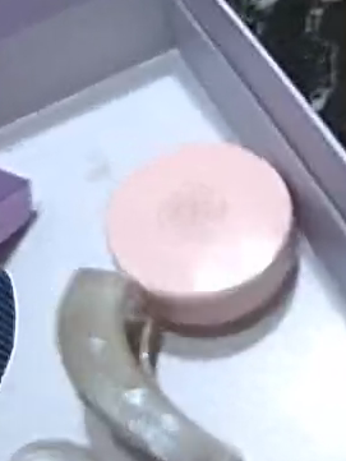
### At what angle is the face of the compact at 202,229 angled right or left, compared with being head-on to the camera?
left by 13 degrees

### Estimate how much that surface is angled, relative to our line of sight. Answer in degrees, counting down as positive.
-31

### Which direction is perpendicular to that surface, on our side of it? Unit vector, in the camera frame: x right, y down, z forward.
[-0.23, -0.51, -0.83]

